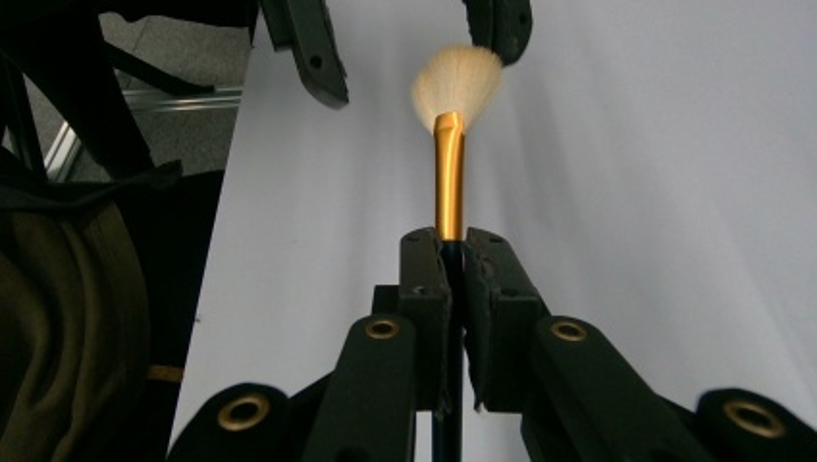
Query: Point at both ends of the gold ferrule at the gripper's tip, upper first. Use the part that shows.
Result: x=449, y=112 and x=450, y=239
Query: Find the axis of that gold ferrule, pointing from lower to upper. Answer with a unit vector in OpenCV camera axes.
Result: [-0.02, -0.99, -0.15]
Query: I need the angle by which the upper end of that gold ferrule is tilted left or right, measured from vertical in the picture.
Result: 0 degrees
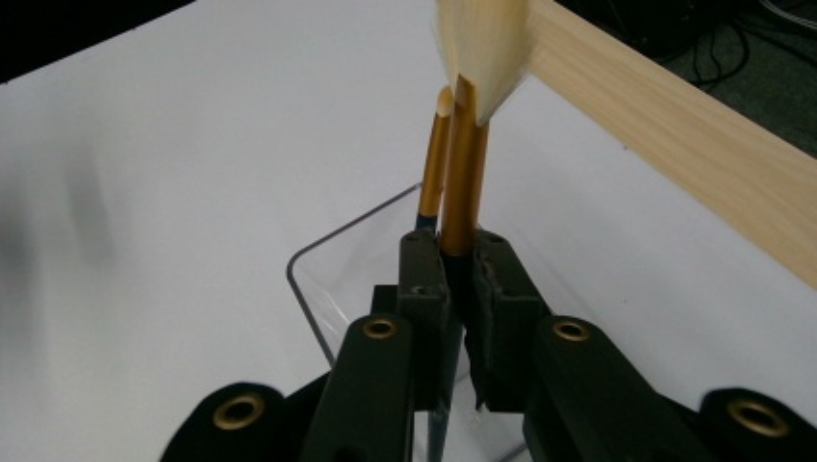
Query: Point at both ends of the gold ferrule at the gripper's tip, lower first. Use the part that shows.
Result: x=458, y=255 and x=472, y=78
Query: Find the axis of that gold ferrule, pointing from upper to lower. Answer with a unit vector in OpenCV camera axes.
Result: [-0.03, 0.94, 0.34]
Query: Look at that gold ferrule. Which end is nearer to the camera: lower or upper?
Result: upper
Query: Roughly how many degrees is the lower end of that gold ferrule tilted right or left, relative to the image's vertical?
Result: 4 degrees left
